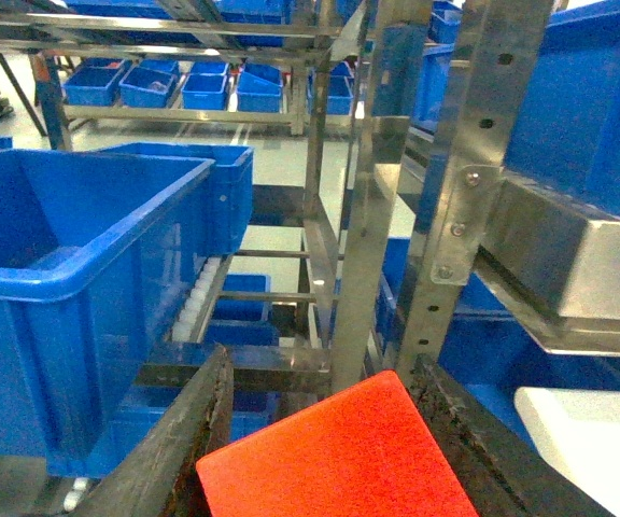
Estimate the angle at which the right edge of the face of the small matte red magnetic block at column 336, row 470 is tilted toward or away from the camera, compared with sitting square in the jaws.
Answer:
2 degrees toward the camera
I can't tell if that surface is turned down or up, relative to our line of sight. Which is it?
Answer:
up
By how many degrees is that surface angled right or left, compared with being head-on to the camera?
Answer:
3 degrees right
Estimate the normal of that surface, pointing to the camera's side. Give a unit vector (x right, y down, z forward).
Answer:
x=0.00, y=-0.64, z=-0.77
